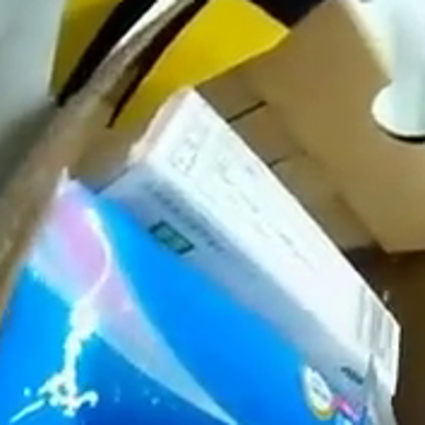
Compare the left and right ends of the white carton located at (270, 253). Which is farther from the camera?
The right end.
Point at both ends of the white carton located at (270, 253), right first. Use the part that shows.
(403, 382) and (132, 135)
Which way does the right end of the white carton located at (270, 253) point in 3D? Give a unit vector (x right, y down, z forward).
x=0.68, y=0.61, z=0.41
